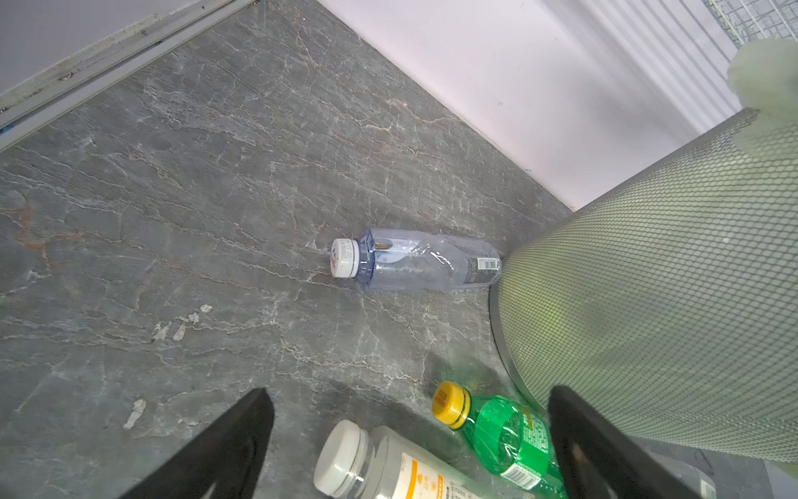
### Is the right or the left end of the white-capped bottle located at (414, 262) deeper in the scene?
the right end

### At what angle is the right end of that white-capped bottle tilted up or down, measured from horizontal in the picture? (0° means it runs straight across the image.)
down by 1°

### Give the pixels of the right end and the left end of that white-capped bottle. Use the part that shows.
(501, 263) and (330, 260)

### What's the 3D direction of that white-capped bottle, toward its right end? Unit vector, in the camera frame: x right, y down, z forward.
[0.92, 0.04, 0.39]

